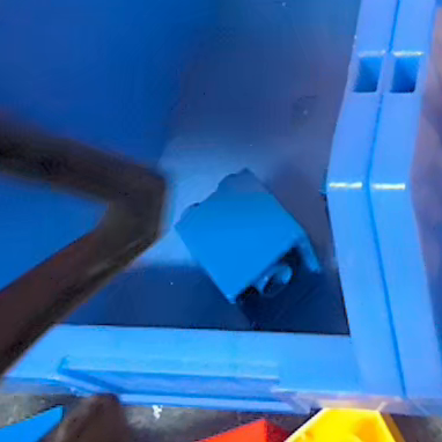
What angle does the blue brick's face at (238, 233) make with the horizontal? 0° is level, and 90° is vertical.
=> 1°
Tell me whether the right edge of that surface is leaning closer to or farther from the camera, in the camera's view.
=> closer to the camera
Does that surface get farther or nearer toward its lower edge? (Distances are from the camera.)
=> nearer
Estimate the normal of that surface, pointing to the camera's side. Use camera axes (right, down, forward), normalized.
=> x=-0.45, y=-0.36, z=-0.82
